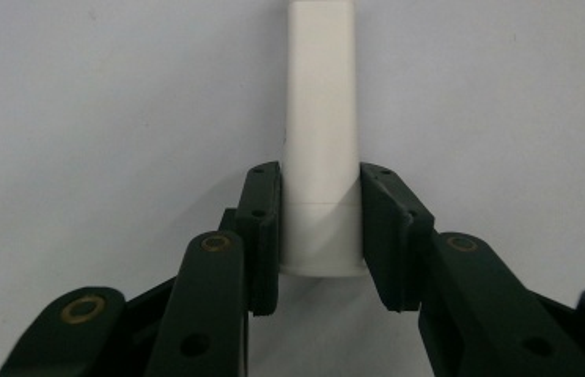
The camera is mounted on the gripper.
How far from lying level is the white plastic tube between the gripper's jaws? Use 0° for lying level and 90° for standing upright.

3 degrees

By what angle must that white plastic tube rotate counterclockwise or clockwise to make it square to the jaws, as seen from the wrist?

turn it 2 degrees counterclockwise

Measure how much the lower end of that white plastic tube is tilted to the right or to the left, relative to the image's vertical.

1 degree to the left

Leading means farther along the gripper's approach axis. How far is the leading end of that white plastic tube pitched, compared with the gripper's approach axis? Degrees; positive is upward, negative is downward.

71

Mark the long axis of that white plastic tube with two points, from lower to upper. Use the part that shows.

<318, 276> and <325, 0>

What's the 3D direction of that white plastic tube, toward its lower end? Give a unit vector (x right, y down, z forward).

[-0.03, 1.00, -0.03]

